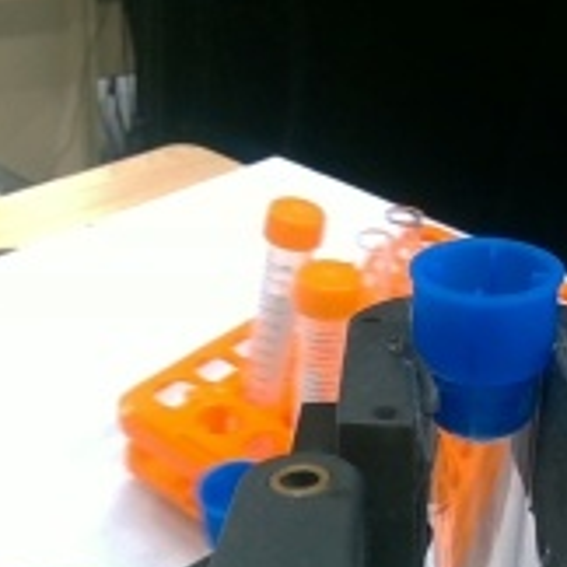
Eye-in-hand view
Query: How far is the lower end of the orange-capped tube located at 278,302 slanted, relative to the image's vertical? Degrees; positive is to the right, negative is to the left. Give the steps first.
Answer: Ends: lower 260,405; upper 296,197
Result: -10
